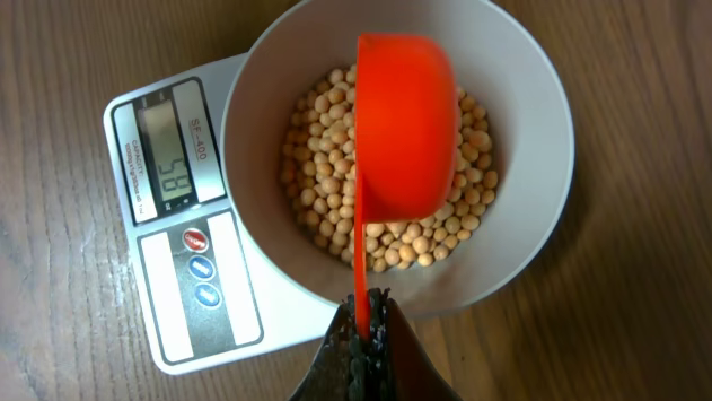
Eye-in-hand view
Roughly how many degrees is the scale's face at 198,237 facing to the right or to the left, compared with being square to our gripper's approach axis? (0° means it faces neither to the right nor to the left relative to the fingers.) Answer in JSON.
{"direction": "left", "degrees": 8}
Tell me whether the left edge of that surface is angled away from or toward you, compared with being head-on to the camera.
Away.
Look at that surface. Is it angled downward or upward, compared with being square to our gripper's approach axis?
Up.
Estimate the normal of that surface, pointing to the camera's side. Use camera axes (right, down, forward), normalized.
x=-0.13, y=-0.08, z=-0.99
